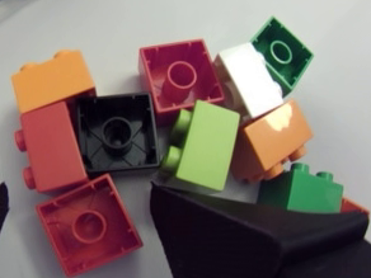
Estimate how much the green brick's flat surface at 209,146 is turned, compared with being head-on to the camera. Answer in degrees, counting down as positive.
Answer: -13
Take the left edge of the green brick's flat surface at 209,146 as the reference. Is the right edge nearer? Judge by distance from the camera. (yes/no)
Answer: No
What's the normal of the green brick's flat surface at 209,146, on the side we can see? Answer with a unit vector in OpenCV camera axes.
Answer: (0.24, -0.23, -0.94)
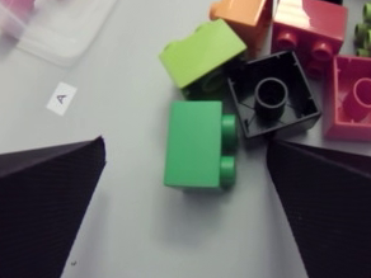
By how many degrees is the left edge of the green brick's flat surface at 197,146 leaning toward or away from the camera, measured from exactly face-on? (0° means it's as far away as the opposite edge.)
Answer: 9° away from the camera
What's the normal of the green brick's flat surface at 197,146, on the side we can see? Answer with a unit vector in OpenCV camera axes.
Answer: (-0.19, -0.25, -0.95)
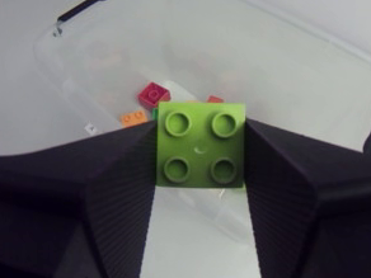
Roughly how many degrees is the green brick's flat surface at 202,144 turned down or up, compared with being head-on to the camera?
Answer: 7° down
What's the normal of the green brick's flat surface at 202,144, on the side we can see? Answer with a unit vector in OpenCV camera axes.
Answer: (-0.01, 0.11, -0.99)
